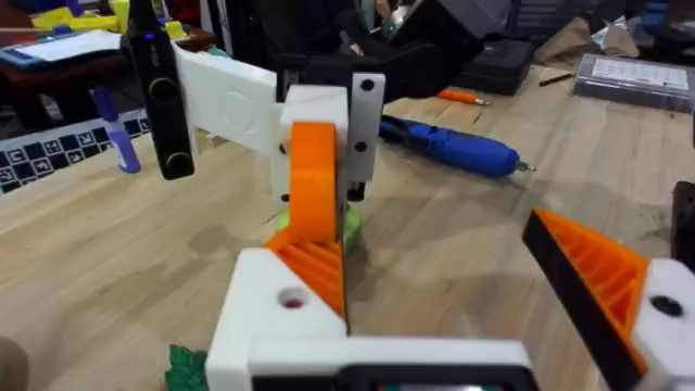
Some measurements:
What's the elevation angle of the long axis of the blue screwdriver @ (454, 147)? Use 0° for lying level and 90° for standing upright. 1 deg
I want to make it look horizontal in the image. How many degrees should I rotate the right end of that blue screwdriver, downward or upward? turn it upward by 17 deg
